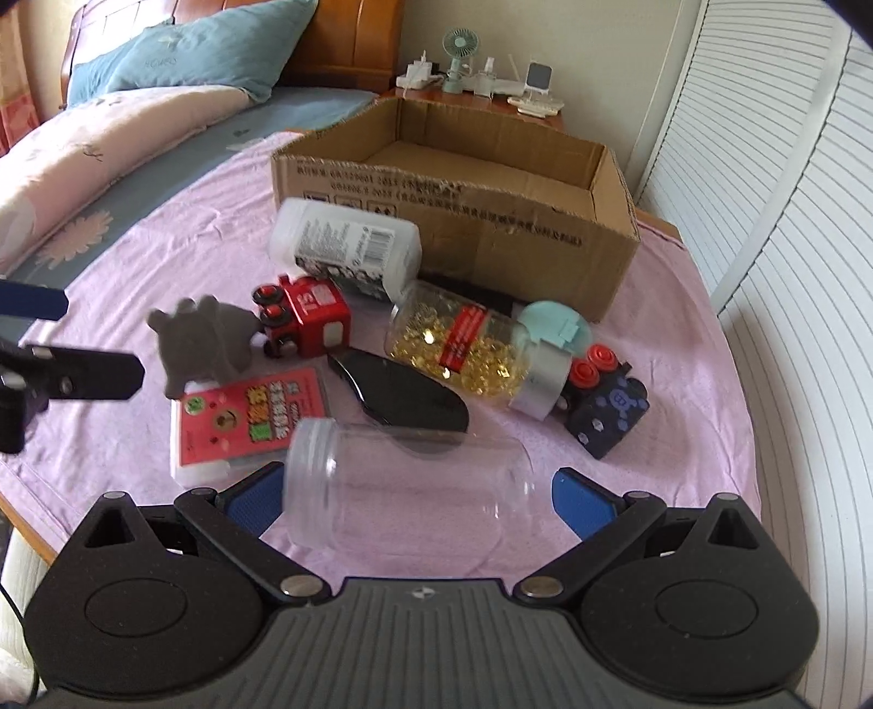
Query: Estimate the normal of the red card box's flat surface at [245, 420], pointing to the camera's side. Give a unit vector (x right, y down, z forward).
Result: x=0.13, y=-0.66, z=-0.74
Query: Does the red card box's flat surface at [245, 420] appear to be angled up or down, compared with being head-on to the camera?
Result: up
